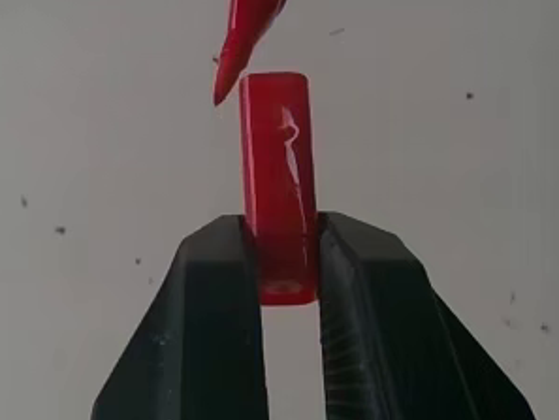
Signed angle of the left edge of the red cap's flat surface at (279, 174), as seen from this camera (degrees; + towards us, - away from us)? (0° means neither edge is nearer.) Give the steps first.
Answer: Normal (right, down, forward): x=0.01, y=-0.33, z=-0.95
Result: 1
